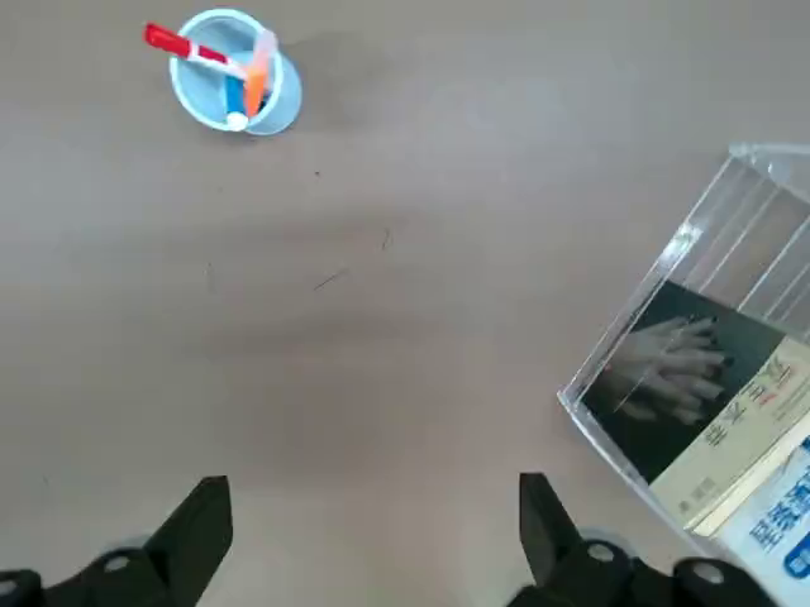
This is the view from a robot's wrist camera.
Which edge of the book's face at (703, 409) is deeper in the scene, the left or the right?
the left edge
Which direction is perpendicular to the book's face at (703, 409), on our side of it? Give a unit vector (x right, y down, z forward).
x=-0.83, y=-0.49, z=-0.28
